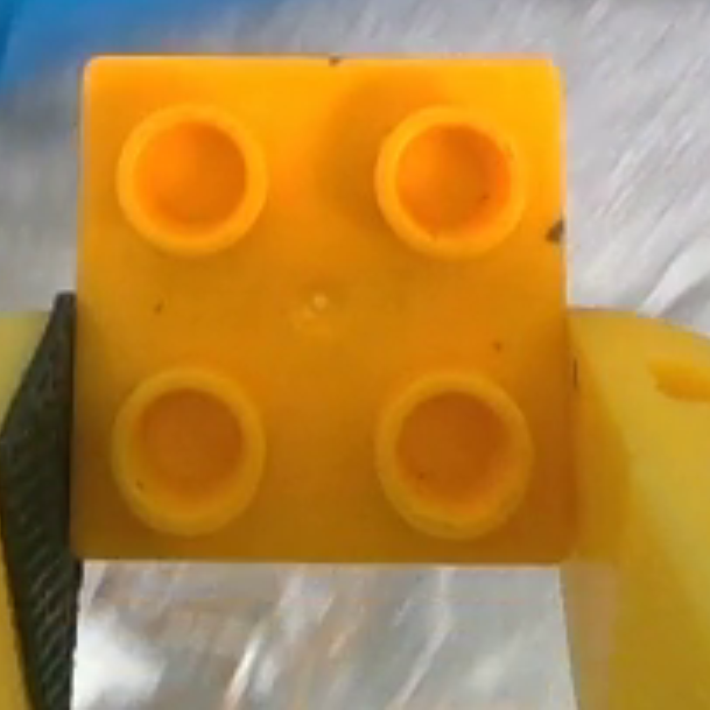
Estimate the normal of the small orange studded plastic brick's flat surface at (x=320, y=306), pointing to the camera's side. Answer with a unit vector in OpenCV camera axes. (0.05, 0.14, -0.99)
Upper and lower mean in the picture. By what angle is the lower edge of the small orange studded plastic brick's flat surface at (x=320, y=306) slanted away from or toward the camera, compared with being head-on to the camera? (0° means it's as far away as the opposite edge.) 6° away
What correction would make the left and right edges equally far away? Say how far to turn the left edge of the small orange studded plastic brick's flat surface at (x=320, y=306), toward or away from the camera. turn it 1° away from the camera
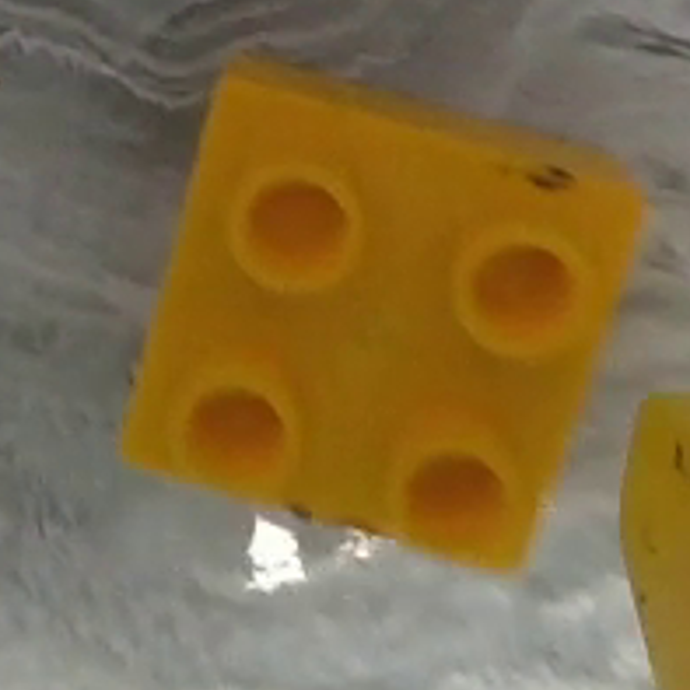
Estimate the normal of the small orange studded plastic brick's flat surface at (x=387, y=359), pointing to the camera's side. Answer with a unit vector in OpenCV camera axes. (-0.01, 0.45, -0.89)
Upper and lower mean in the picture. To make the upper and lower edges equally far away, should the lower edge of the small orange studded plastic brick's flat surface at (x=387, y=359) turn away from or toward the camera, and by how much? turn it 27° toward the camera
